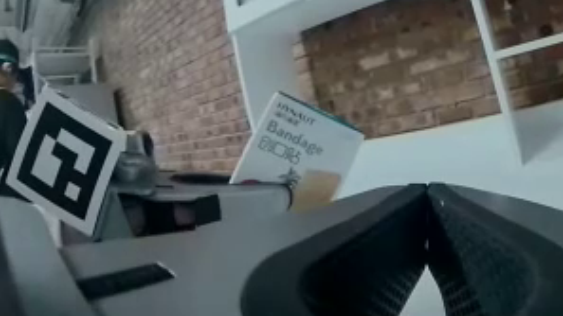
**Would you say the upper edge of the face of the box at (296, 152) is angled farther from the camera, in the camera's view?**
no

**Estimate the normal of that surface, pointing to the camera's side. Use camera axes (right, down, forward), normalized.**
(0.05, 0.19, -0.98)

